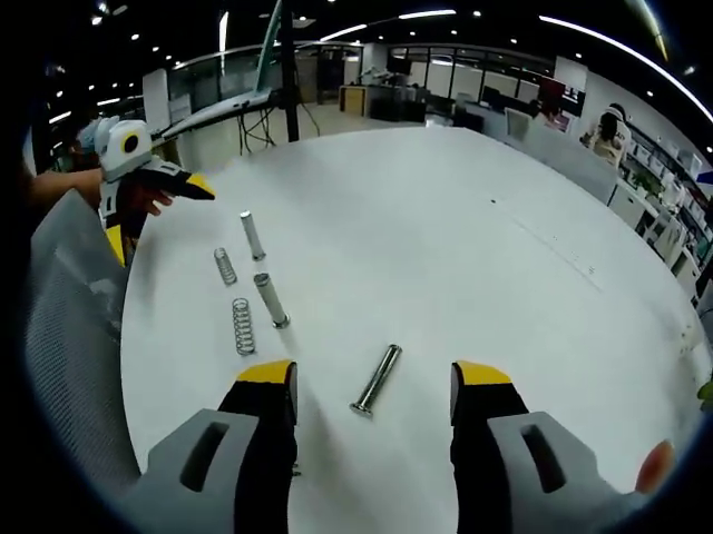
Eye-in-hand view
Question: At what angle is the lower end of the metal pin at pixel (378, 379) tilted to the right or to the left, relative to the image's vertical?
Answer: To the left by 30°.

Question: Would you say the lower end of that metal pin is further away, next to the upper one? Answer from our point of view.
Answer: Nope.

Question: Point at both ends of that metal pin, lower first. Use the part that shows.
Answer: (358, 413) and (396, 345)

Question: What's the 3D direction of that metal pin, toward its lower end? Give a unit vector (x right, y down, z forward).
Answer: [-0.50, 0.64, -0.58]

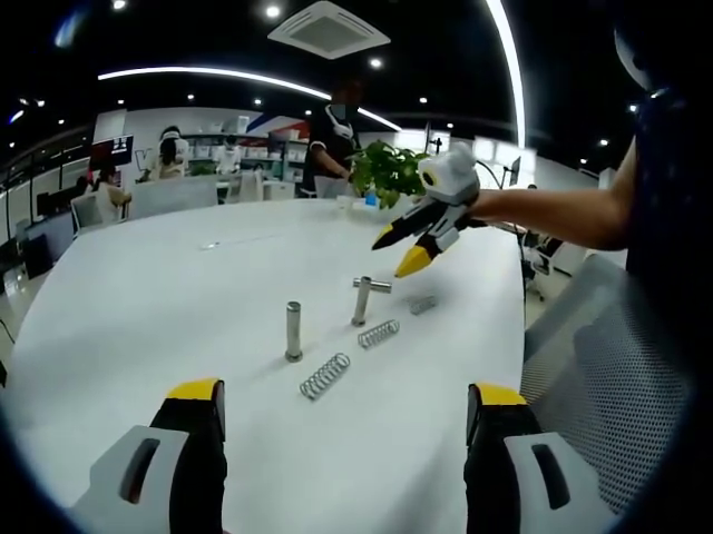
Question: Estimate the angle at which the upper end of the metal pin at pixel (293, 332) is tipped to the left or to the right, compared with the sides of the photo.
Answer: To the left by 1°.

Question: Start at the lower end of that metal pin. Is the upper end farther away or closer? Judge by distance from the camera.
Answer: Closer.

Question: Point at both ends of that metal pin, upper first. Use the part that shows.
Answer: (293, 301) and (294, 362)

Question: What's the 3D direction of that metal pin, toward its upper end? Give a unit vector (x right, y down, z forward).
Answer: [0.14, -0.91, -0.38]

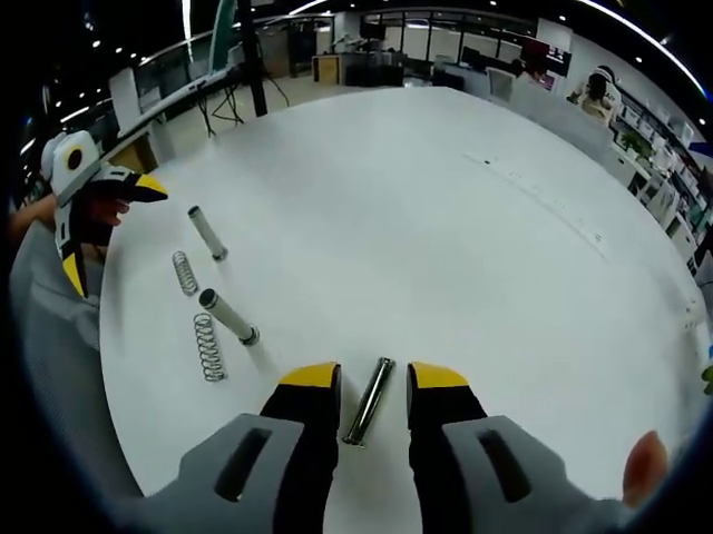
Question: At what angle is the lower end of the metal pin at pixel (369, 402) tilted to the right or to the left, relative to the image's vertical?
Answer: To the left by 23°.

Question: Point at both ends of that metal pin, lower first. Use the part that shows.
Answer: (350, 445) and (387, 358)

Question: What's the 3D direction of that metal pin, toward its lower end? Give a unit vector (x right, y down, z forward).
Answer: [-0.40, 0.74, -0.54]

